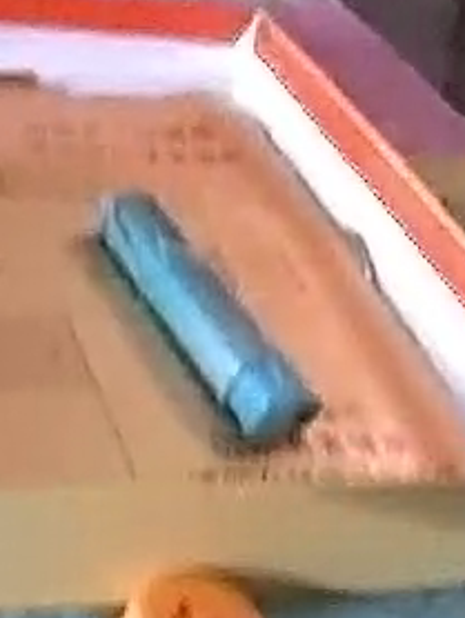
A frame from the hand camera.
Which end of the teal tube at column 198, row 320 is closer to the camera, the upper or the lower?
lower
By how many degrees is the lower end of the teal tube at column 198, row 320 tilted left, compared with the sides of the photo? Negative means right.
-37
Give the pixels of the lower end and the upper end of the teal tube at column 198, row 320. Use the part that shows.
column 289, row 442 and column 104, row 201
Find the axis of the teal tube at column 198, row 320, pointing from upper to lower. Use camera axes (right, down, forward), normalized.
(0.52, 0.64, -0.56)
